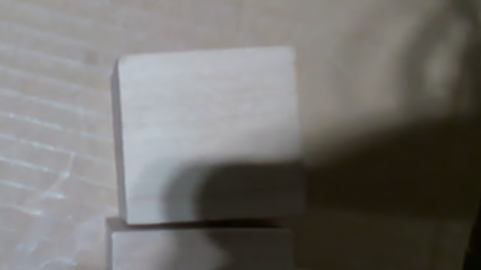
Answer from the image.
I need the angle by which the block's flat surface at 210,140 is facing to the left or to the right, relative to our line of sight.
right by 9 degrees
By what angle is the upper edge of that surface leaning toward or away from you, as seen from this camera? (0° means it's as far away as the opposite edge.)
away by 4 degrees
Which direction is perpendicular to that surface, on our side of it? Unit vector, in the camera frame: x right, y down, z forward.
[0.20, -0.07, -0.98]
